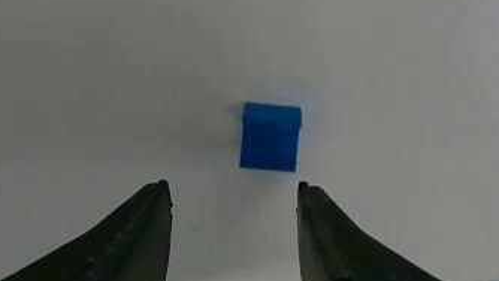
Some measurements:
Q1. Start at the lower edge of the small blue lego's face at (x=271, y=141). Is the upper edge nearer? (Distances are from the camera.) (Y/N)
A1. Y

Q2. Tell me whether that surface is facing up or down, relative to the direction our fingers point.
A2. up

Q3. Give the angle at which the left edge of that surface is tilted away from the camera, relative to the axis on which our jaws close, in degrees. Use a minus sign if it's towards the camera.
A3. 0

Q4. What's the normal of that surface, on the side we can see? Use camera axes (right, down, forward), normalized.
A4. x=-0.01, y=0.44, z=-0.90

